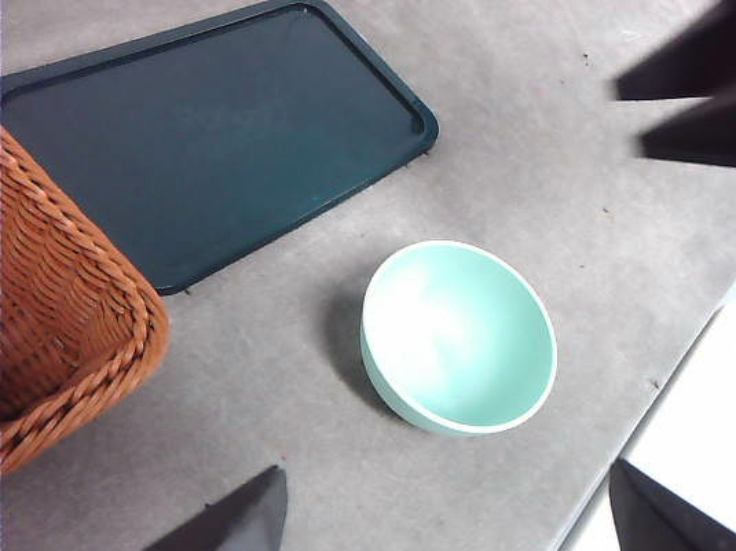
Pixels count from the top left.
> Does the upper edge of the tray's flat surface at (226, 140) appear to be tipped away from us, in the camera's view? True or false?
true
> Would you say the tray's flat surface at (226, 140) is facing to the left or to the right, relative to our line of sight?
to the right
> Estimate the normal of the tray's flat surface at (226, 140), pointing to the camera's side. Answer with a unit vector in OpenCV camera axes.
[0.29, -0.51, -0.81]
